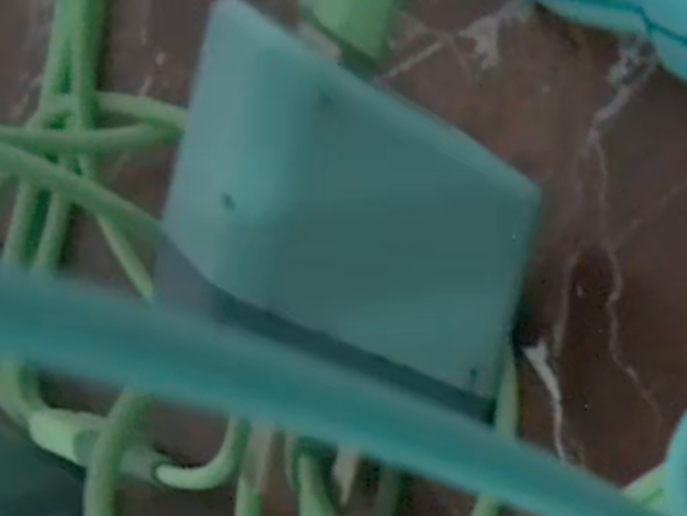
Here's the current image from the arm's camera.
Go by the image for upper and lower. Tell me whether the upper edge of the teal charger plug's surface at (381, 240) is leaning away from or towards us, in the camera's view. Towards
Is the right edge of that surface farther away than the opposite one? Yep
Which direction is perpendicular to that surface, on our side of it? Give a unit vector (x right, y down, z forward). (0.33, 0.24, -0.92)
